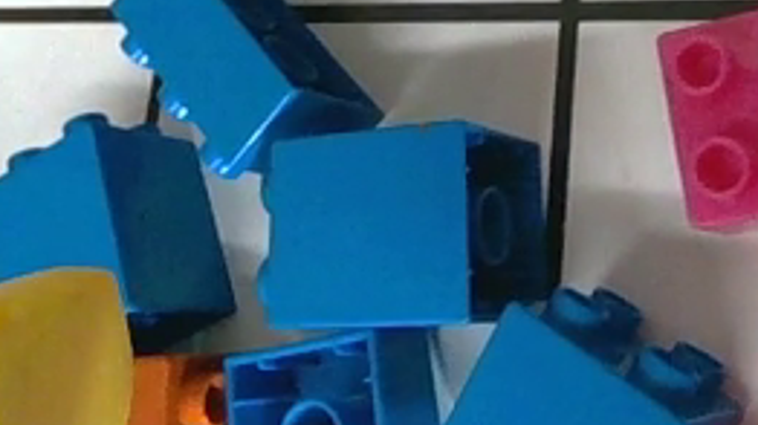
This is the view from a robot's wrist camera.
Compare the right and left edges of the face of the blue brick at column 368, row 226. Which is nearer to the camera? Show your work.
Normal (right, down, forward): (-0.52, -0.07, -0.85)
Result: The right edge.

